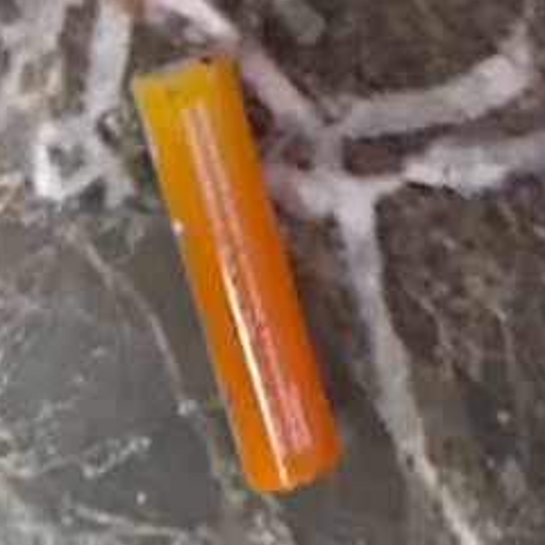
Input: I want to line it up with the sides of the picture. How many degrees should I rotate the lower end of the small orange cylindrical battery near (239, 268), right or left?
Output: Turn it 15° left.
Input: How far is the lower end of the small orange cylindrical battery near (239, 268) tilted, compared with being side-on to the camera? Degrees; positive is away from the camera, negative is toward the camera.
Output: 19
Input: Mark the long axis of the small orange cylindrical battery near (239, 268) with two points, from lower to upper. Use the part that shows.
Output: (299, 486) and (181, 61)
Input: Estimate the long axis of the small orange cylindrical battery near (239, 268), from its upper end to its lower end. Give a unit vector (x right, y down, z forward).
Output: x=0.27, y=0.90, z=0.33
